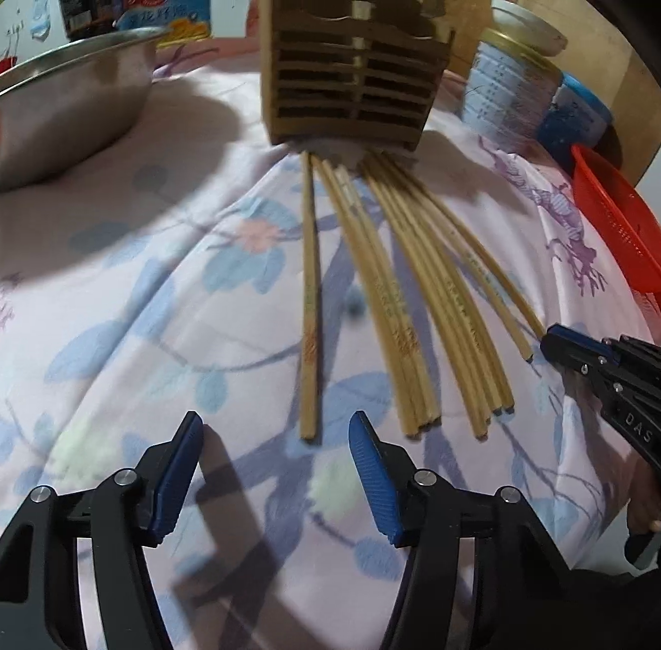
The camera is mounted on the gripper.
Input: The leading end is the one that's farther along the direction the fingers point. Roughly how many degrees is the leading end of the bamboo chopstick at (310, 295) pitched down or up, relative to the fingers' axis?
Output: 49 degrees up
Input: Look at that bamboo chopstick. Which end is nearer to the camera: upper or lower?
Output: Lower
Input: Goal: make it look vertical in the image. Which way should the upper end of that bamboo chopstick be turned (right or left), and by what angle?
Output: 0 degrees
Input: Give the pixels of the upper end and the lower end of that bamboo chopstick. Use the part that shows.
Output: (307, 151) and (308, 439)
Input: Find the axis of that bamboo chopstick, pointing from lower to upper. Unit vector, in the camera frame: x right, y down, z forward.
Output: (-0.03, -0.88, 0.47)
